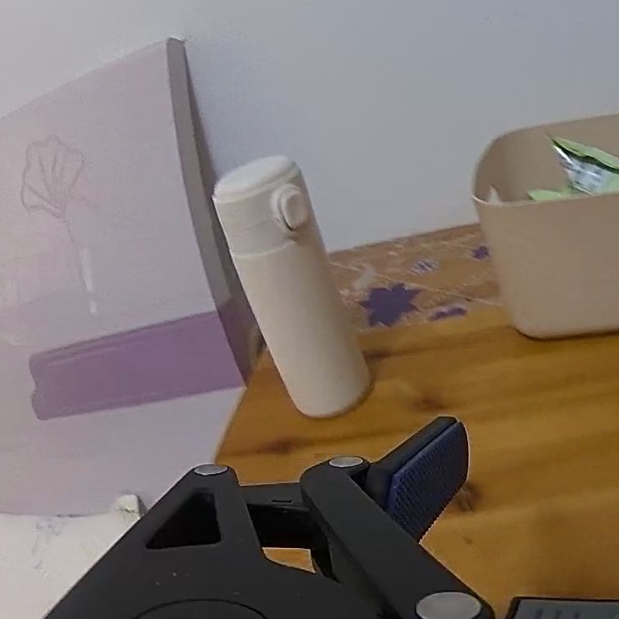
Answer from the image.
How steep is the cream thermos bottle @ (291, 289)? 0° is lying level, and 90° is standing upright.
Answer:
90 degrees
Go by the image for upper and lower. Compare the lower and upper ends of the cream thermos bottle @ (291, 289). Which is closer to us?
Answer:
The upper end
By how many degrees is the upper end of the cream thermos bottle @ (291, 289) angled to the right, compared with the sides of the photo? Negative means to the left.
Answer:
-21
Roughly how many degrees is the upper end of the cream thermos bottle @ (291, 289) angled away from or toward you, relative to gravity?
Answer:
0 degrees
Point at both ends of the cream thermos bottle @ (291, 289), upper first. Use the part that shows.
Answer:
(249, 163) and (343, 413)
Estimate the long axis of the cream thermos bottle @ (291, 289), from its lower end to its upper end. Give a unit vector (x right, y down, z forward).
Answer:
x=-0.34, y=-0.85, z=-0.40
